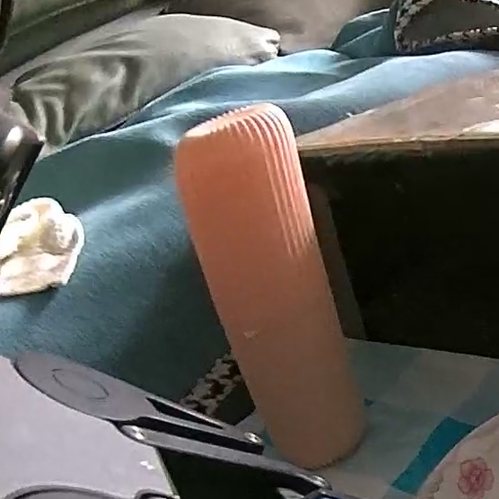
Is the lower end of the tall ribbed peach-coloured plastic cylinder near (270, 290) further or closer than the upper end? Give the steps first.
Ends: lower (333, 464); upper (223, 113)
Axis, upper to lower (right, down, forward): [0.32, 0.90, 0.30]
Result: further

